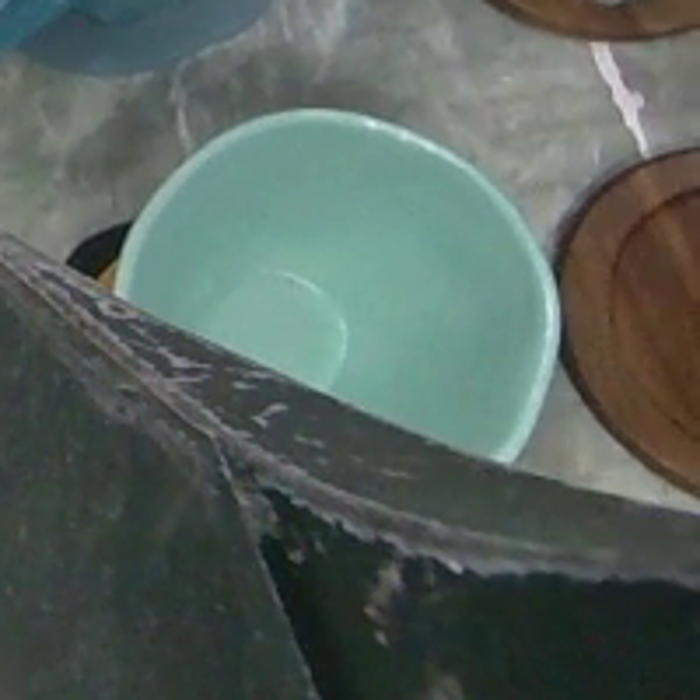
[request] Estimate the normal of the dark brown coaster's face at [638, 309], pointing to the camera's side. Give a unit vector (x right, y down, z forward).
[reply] (0.33, -0.11, -0.94)
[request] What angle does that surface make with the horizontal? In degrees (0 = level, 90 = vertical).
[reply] 2 degrees.
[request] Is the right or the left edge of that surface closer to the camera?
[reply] Left.
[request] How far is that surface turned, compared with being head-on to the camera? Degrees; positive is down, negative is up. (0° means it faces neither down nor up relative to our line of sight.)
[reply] -9
